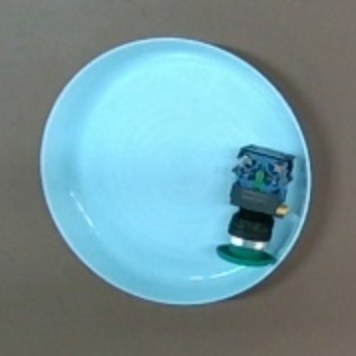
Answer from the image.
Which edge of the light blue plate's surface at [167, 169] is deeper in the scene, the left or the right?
Left

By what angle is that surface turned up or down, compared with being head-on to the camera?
Down by 10 degrees

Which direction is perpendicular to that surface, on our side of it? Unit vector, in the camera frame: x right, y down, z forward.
[-0.35, 0.17, -0.92]

